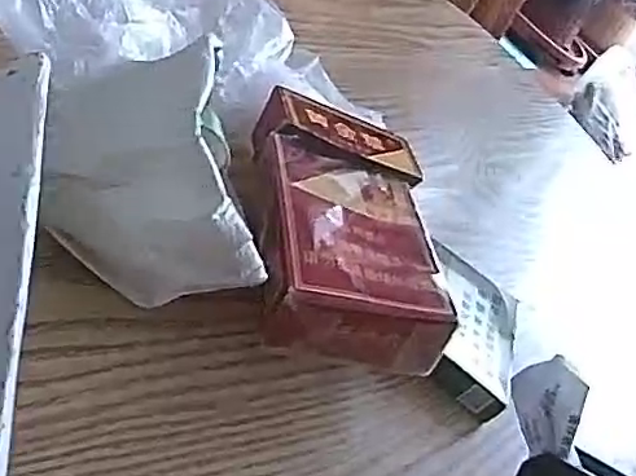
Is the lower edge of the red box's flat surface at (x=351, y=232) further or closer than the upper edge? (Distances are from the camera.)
Closer
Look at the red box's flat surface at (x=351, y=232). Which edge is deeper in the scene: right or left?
The right edge
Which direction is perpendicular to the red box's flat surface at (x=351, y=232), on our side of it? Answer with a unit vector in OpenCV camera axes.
(0.44, -0.68, -0.59)
